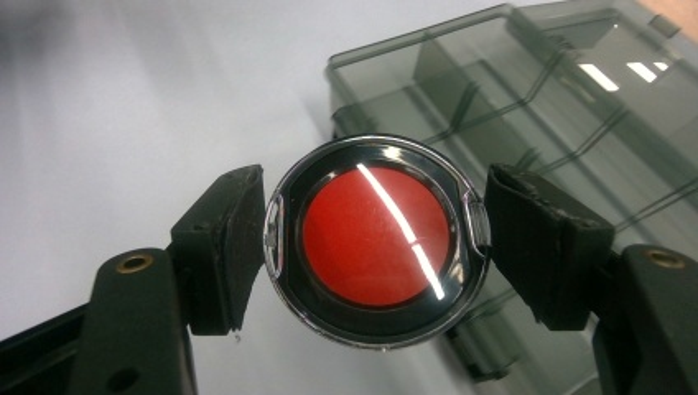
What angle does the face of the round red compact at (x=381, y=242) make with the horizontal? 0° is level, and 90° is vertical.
14 degrees

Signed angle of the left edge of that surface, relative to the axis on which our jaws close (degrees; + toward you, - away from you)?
-1

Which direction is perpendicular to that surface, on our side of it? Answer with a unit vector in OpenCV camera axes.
(-0.01, -0.26, -0.97)

